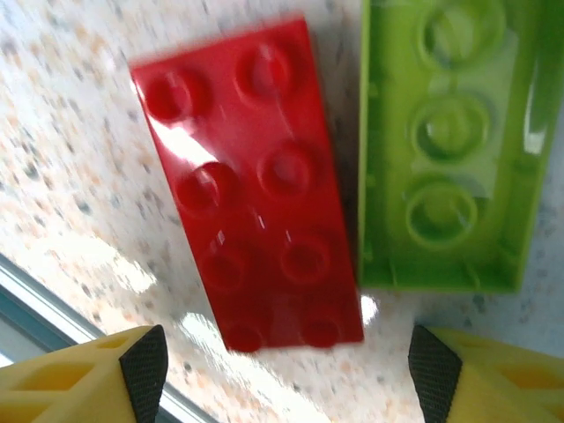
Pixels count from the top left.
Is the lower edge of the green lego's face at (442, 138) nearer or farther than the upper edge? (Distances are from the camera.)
Farther
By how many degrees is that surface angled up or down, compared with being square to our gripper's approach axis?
5 degrees up
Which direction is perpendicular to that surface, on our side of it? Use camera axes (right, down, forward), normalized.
[-0.12, 0.35, -0.93]
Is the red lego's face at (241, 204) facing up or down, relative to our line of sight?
Down
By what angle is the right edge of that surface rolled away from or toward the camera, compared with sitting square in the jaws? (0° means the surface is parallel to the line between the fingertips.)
7 degrees toward
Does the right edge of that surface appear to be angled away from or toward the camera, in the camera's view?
Toward
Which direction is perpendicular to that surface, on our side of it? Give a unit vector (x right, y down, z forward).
[-0.13, 0.32, -0.94]
